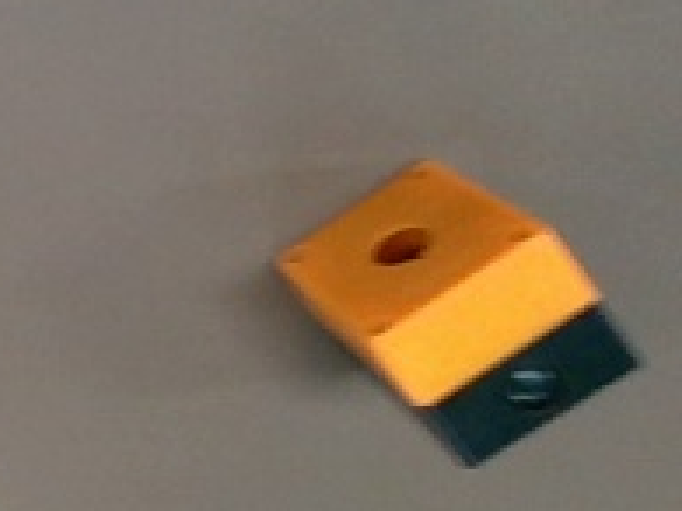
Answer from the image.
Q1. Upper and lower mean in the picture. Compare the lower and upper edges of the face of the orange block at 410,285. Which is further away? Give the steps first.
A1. Normal (right, down, forward): (-0.48, -0.69, -0.55)
Result: the upper edge

